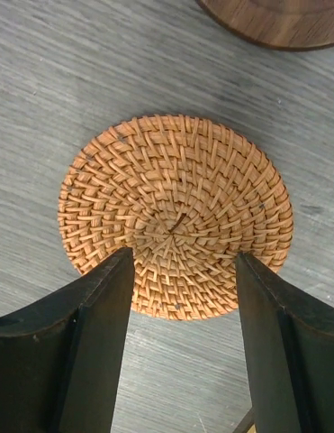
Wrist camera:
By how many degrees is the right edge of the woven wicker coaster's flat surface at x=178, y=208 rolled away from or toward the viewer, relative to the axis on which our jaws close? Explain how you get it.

Normal (right, down, forward): [-0.14, 0.39, -0.91]
Line between the fingertips: [1.00, 0.01, -0.06]
Result: 5 degrees toward the viewer.

